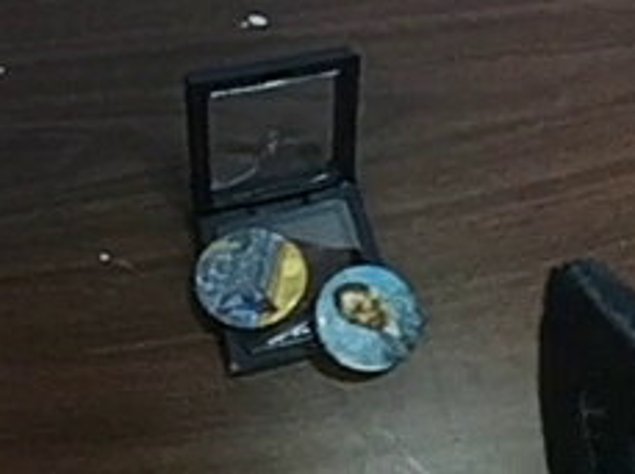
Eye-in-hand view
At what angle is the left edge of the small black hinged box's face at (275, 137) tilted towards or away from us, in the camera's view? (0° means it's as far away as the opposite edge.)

towards by 20°

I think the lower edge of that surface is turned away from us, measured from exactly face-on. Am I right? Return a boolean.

true

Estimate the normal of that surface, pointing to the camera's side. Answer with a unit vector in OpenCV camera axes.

[0.31, 0.66, -0.69]

